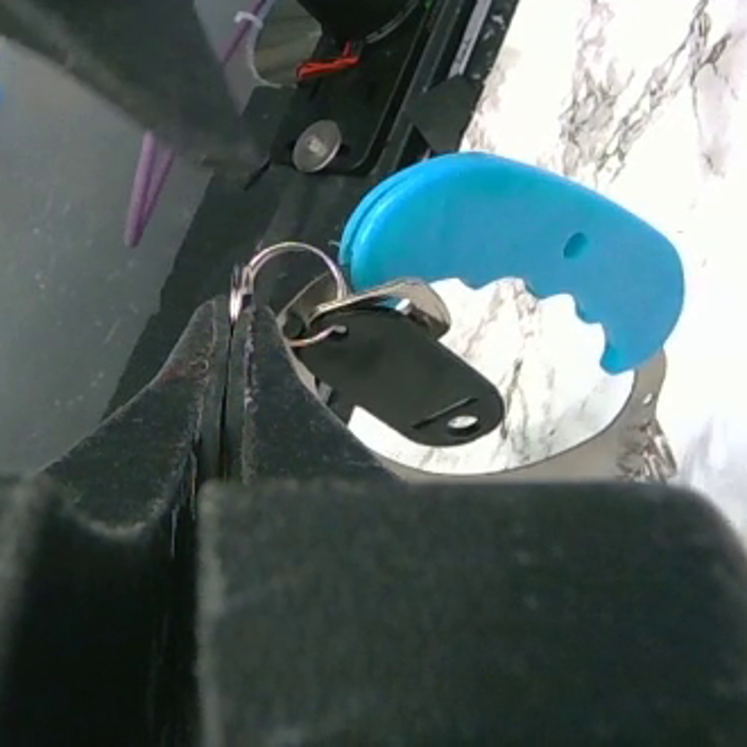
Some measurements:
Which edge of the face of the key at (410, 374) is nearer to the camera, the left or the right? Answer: The left edge.
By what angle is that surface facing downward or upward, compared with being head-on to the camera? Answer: Downward by 37°.
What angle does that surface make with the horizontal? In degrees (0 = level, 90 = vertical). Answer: 69°.
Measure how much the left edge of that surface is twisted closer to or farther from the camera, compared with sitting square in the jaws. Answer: Closer to the camera by 2°.
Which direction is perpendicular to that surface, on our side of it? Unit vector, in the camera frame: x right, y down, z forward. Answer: x=0.12, y=0.60, z=-0.79
